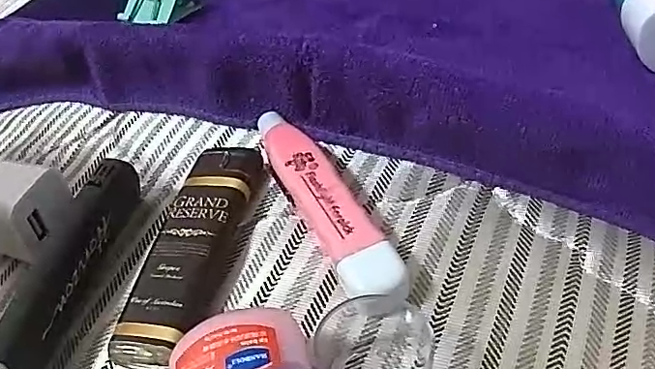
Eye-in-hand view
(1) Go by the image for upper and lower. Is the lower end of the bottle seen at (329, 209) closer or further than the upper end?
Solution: Closer.
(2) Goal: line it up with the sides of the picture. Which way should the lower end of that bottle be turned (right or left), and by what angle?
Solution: Turn it left by 34°.
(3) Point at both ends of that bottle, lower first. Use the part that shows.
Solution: (393, 306) and (265, 113)
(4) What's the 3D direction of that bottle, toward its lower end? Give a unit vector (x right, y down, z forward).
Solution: (0.41, 0.59, -0.70)
